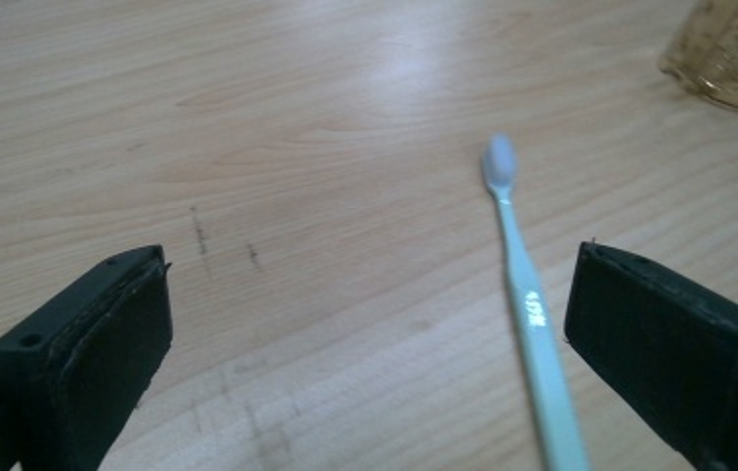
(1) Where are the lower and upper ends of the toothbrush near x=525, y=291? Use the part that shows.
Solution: x=566, y=470 and x=489, y=137
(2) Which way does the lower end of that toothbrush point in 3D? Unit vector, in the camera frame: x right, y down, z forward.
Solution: x=0.00, y=0.83, z=-0.56
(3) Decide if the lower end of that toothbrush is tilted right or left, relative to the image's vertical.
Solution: Right
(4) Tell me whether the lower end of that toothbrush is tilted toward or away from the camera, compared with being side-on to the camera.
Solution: Toward
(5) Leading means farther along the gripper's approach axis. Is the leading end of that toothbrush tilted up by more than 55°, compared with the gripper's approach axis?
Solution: No
